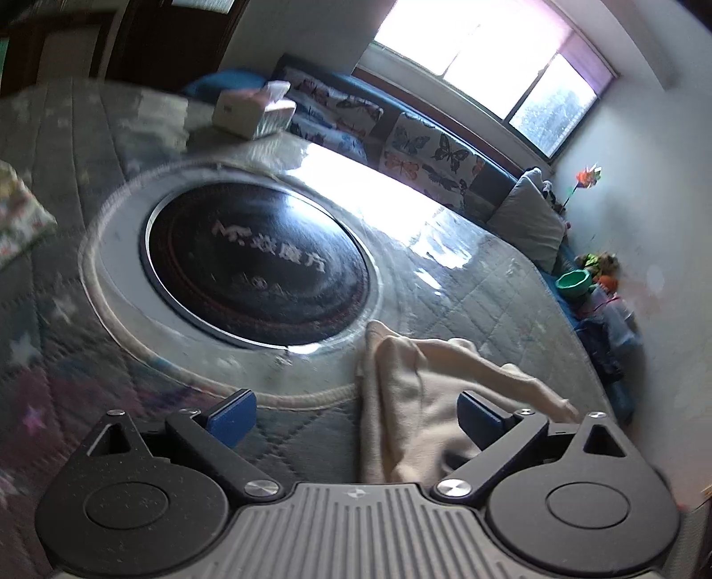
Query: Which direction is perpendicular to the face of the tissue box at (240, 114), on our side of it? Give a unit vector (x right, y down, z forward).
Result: (-0.17, 0.47, -0.86)
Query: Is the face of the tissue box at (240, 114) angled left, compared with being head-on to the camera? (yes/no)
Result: yes
